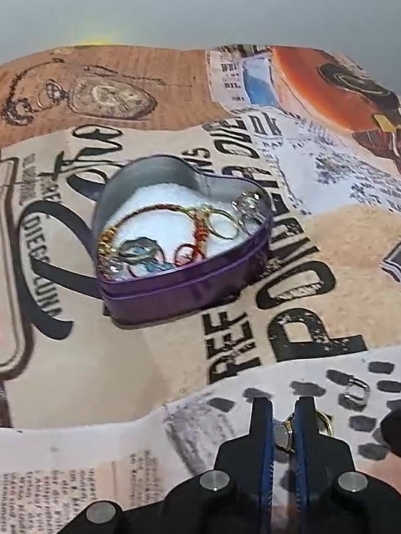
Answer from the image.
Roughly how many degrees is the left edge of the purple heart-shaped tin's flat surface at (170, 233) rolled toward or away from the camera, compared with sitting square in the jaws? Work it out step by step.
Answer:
Normal (right, down, forward): x=-0.06, y=-0.67, z=-0.74
Line between the fingertips: x=0.98, y=-0.01, z=-0.22
Result: toward by 6 deg
